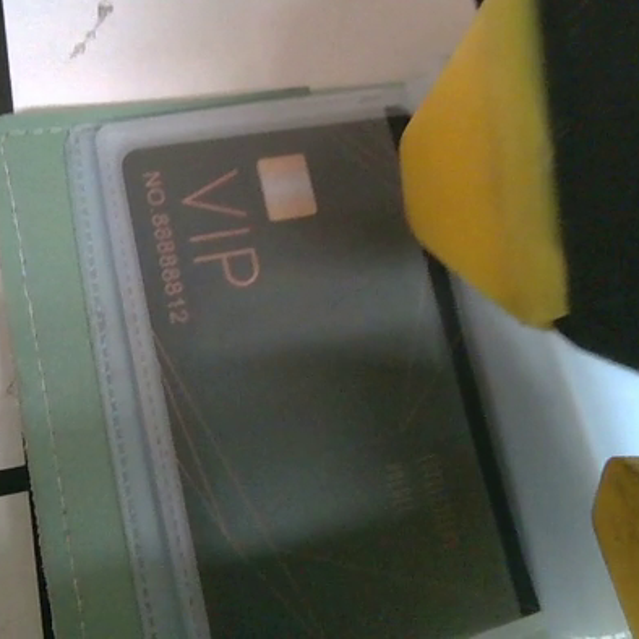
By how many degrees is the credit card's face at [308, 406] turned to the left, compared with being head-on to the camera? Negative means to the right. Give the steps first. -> Normal (right, down, forward): [0.26, -0.10, -0.96]
Result: -14
